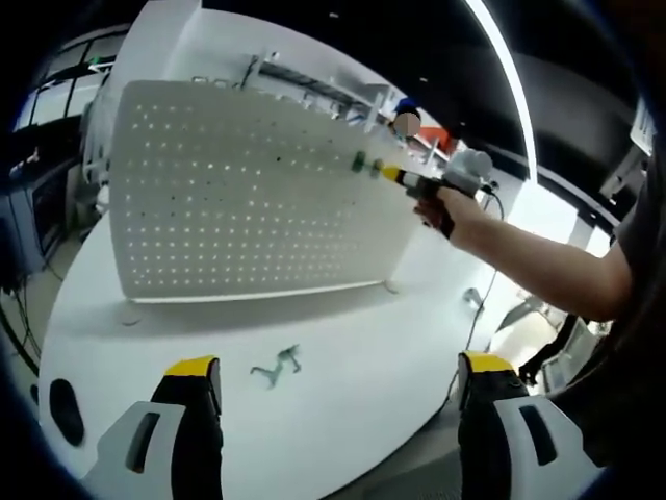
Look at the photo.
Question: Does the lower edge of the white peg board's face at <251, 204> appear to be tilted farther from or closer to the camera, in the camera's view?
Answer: farther

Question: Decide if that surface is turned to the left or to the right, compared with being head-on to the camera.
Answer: right

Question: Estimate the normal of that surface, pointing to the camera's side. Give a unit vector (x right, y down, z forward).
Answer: [0.51, 0.52, -0.68]

